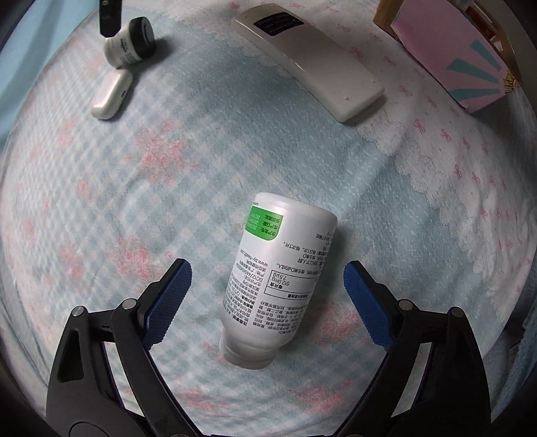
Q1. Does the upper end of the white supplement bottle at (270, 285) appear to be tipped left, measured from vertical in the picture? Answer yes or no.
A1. no

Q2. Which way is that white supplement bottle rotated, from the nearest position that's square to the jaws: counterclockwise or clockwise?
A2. clockwise

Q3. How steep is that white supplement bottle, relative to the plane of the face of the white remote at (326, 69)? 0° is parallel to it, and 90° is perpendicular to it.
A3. 1 degree

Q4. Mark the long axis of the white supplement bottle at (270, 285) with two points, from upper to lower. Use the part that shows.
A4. (297, 200) and (240, 366)

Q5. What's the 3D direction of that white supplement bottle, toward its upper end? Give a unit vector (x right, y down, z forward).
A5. x=0.29, y=-0.96, z=-0.05

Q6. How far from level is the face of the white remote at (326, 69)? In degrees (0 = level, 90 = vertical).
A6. 3 degrees

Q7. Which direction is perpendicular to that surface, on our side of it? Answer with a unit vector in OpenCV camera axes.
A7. x=-0.03, y=0.02, z=-1.00

